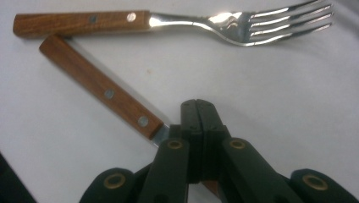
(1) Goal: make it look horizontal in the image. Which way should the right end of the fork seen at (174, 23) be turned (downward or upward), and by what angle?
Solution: Turn it upward by 1°
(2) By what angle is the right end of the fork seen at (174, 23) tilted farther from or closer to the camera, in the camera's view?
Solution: Closer to the camera by 3°
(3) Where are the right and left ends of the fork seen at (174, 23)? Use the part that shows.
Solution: (330, 27) and (9, 19)
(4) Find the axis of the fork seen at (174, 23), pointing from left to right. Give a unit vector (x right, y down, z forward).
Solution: [1.00, 0.02, 0.00]
